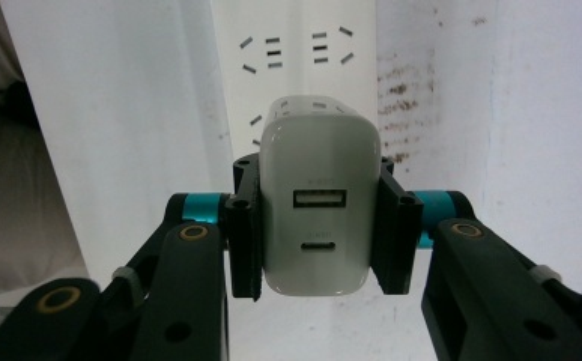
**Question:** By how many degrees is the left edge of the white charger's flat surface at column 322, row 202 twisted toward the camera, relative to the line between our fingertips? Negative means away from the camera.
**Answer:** 0

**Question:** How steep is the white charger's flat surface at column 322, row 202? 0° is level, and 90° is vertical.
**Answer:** 2°

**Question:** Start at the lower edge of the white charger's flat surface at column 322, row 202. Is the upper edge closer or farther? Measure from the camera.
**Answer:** closer

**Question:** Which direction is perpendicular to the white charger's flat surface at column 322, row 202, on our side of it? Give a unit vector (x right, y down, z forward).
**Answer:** [0.04, 0.28, -0.96]

